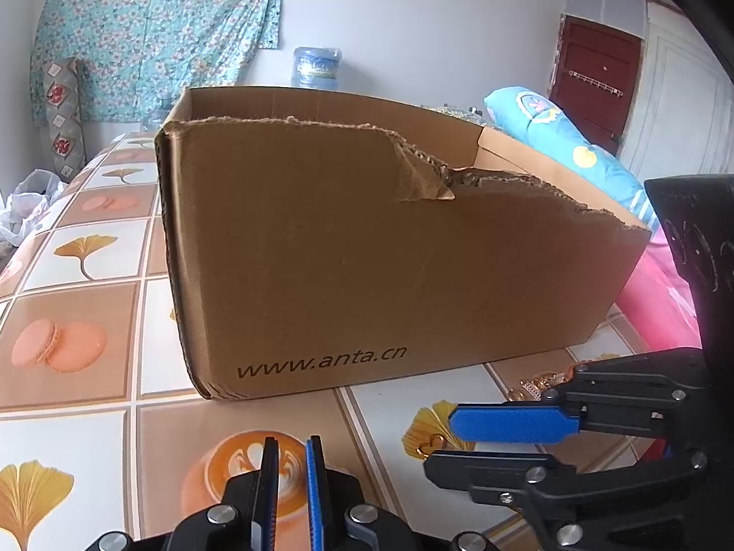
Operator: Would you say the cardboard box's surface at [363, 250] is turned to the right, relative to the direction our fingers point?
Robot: yep
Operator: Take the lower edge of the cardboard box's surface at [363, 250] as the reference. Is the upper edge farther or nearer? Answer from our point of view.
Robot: nearer
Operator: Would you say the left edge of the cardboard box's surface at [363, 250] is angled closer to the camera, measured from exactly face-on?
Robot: yep
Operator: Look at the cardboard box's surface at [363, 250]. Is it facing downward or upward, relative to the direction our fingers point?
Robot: down
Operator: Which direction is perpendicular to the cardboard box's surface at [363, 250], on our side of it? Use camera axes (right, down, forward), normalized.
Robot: x=0.37, y=0.59, z=-0.72
